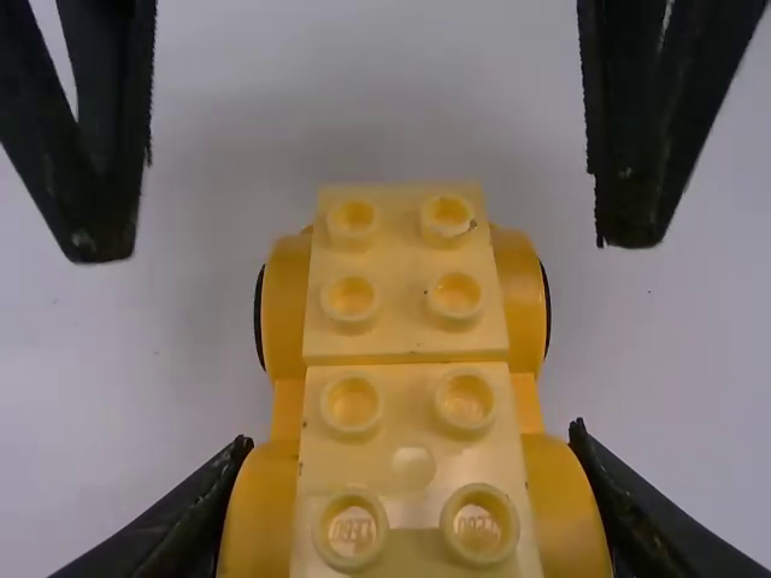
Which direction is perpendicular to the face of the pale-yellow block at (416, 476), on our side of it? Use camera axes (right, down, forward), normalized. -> (0.03, -0.56, -0.83)
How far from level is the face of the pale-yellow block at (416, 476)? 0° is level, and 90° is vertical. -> 4 degrees.
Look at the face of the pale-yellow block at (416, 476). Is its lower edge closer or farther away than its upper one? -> Closer.
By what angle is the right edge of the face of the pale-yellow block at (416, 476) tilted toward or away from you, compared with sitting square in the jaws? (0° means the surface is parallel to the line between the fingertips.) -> 3 degrees away.
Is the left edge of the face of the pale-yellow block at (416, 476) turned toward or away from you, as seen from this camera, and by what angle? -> 5 degrees toward.
